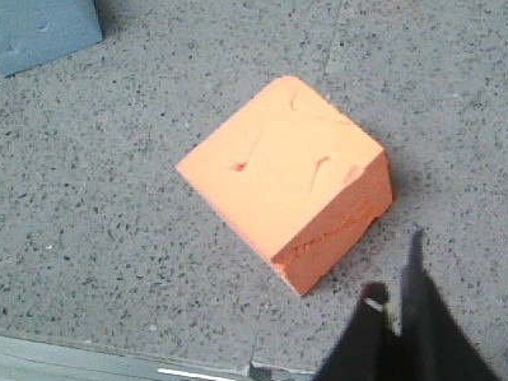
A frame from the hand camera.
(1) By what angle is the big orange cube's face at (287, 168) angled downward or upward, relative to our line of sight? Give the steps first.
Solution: Normal (right, down, forward): [-0.25, -0.41, -0.88]
Result: up by 26 degrees
